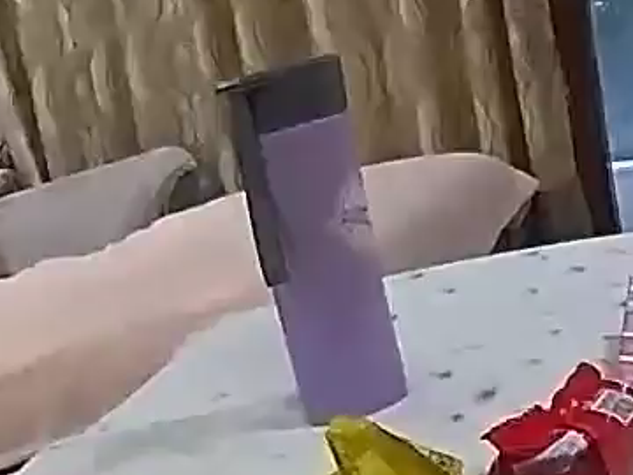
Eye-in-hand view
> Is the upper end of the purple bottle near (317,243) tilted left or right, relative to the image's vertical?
left
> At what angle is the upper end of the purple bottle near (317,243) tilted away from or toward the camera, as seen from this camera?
11 degrees toward
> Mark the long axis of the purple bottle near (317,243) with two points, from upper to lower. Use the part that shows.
(277,68) and (365,416)
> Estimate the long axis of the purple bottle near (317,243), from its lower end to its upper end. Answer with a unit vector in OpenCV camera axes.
x=-0.27, y=-0.95, z=-0.18
